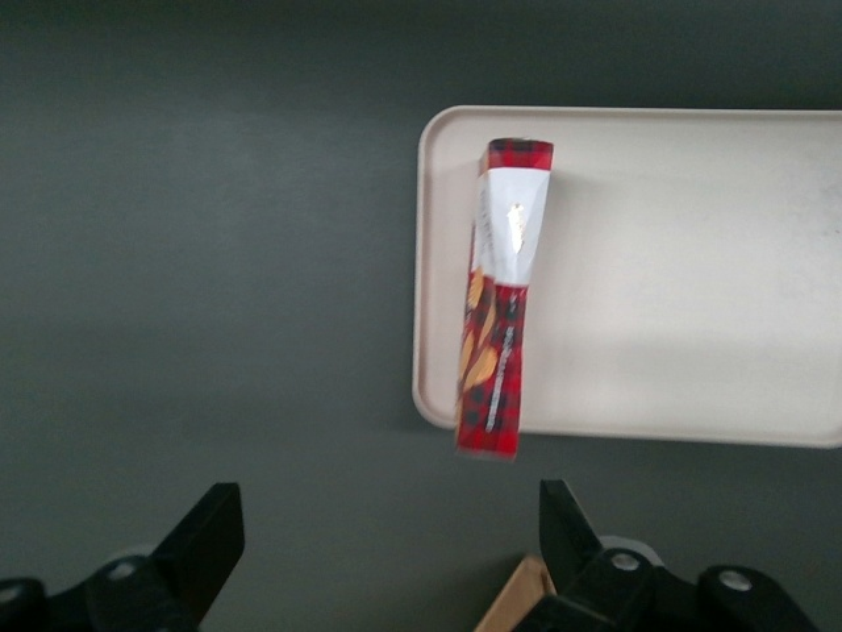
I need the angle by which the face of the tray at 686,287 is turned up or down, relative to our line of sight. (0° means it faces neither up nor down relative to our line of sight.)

6° down

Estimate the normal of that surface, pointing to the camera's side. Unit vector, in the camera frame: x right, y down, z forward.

[-0.09, 0.15, -0.98]

